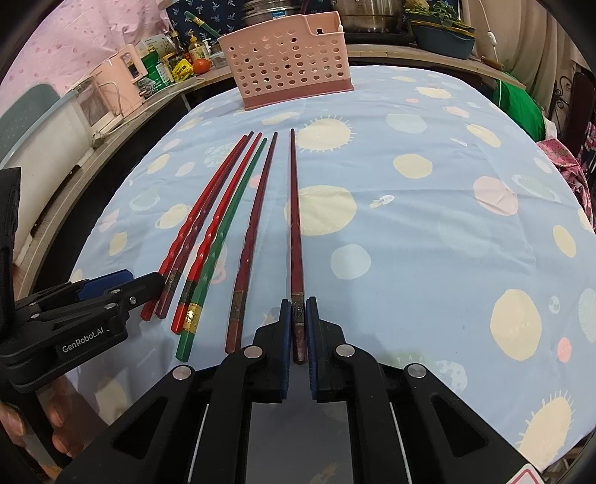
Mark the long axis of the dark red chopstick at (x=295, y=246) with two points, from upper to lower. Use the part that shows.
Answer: (x=292, y=128) and (x=299, y=364)
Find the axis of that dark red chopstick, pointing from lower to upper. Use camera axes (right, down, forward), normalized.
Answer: (-0.03, -0.80, 0.60)
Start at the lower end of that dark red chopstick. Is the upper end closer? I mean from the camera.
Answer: No.
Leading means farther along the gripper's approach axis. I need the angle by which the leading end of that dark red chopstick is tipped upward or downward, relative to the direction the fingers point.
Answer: Upward by 41°.
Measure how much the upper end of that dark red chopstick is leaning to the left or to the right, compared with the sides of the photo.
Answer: To the left by 2°.
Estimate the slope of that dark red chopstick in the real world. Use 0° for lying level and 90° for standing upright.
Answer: 1°.
